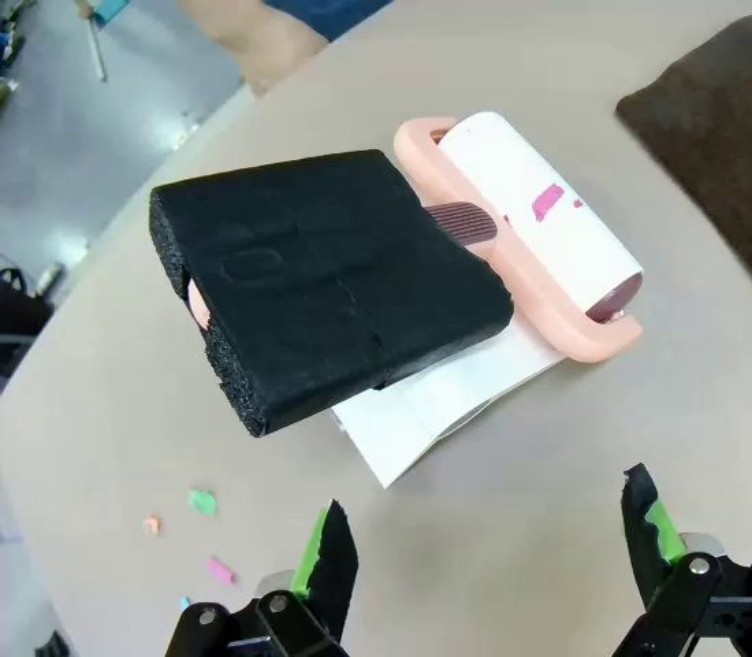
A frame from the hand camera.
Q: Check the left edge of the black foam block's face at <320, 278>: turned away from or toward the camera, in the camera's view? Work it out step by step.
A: Normal (right, down, forward): (0.31, -0.52, -0.80)
Result: Toward.
